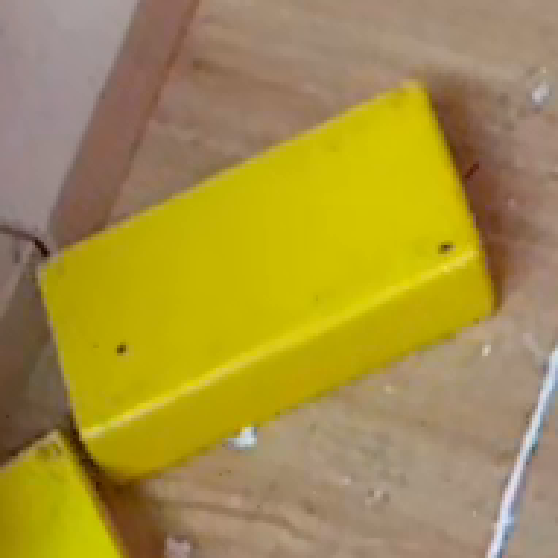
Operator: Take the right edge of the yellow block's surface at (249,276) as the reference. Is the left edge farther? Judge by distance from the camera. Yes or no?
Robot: yes
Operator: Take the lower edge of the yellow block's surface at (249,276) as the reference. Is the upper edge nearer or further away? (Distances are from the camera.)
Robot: further away
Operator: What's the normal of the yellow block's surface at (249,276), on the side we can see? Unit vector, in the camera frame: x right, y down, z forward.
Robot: [-0.27, -0.52, -0.81]
